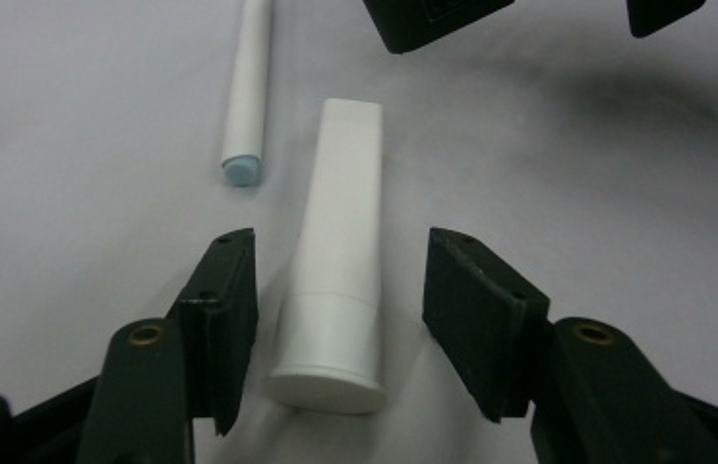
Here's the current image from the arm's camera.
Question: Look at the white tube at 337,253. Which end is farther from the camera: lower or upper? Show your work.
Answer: Ends: upper 354,101; lower 320,411
Axis, lower to upper (right, down, forward): [0.06, -0.78, 0.63]
Result: The upper end

